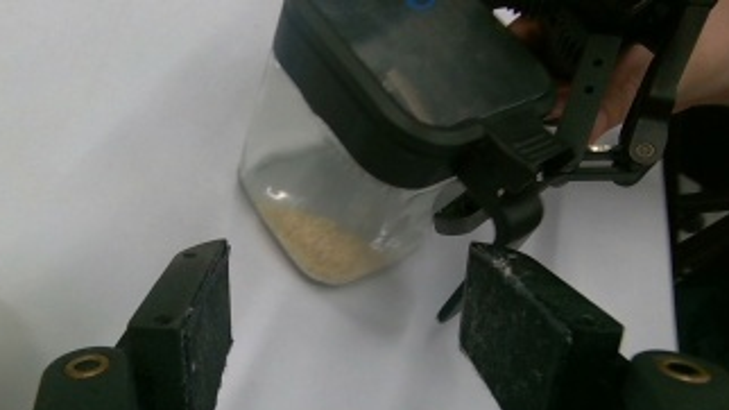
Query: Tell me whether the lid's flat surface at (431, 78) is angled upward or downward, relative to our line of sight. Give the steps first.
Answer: Normal (right, down, forward): (0.36, -0.56, -0.75)
Result: Upward.
